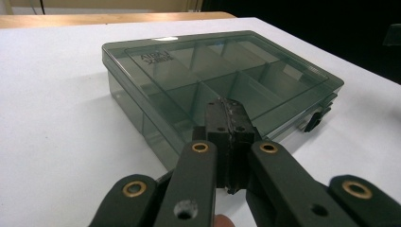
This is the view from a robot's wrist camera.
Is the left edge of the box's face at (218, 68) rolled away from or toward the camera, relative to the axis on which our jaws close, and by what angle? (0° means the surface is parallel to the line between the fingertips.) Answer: toward by 11°
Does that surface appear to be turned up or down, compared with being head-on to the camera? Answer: up
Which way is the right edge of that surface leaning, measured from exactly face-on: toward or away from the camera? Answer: away
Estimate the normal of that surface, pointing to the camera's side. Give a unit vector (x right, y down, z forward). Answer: (0.19, -0.77, -0.60)
